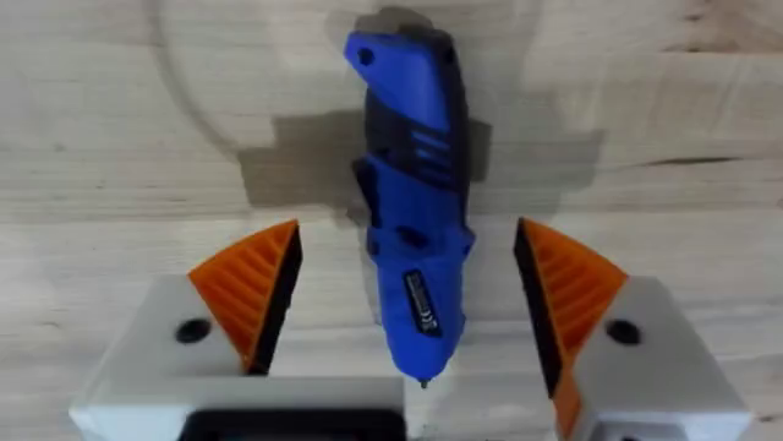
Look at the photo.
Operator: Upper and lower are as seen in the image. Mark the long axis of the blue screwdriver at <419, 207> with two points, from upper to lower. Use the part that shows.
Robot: <410, 26> and <427, 387>
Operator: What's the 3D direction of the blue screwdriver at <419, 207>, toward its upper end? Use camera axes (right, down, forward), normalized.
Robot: x=-0.07, y=-0.85, z=-0.52
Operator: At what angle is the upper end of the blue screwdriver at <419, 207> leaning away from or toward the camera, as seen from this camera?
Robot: 35° toward
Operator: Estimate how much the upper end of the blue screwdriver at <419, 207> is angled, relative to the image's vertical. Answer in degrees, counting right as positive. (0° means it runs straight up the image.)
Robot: -3
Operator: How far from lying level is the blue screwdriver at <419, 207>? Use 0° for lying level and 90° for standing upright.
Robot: 4°
